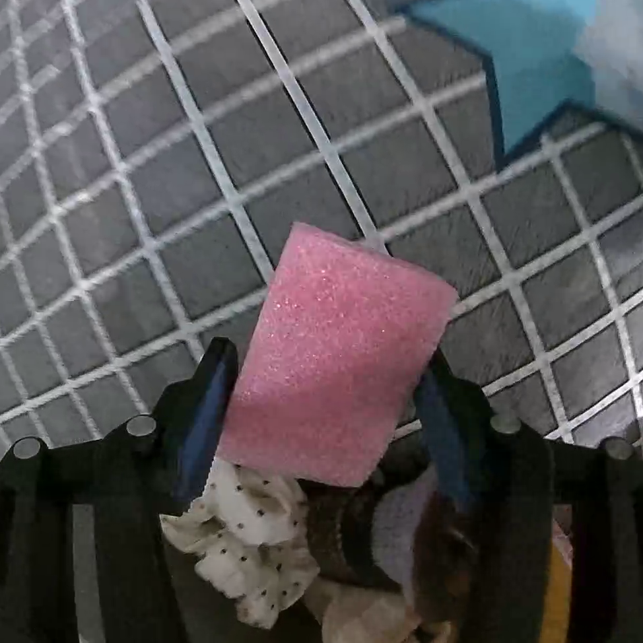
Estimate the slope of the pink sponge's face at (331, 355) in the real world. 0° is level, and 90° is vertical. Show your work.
Normal (right, down, forward): (0.05, 0.22, -0.97)
Up: (-0.10, 0.20, -0.97)
Result: 8°
